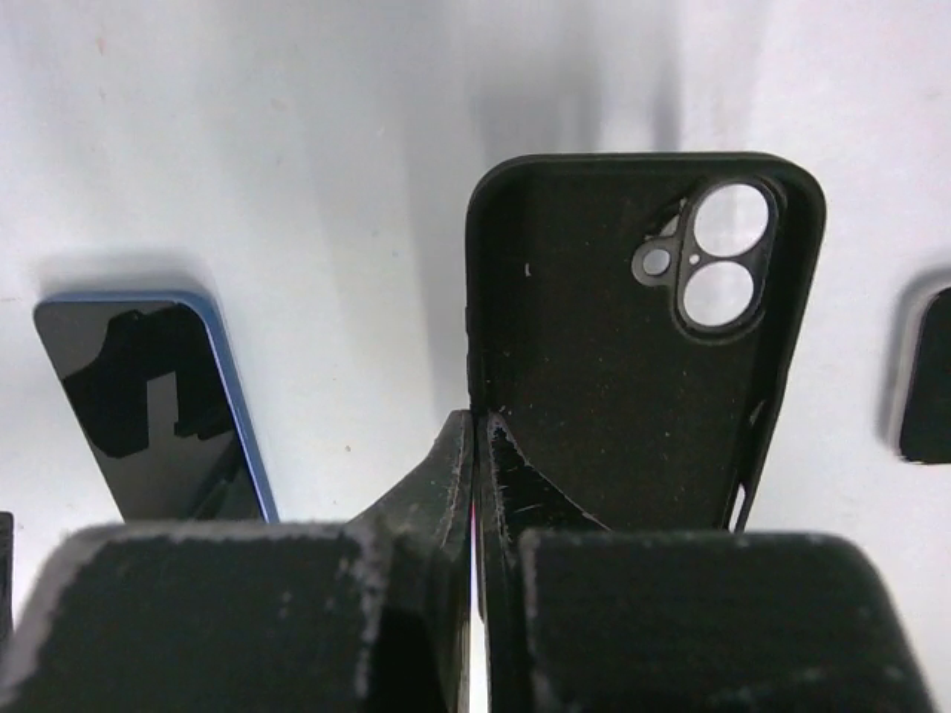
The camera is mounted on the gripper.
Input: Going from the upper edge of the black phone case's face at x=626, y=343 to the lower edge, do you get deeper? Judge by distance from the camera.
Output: yes
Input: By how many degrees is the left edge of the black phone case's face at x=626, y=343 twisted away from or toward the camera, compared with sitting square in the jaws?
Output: 1° toward
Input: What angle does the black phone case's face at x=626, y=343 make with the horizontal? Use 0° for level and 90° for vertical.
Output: 8°
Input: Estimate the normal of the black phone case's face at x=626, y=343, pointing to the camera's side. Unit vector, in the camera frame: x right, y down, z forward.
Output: [0.02, 0.44, -0.90]
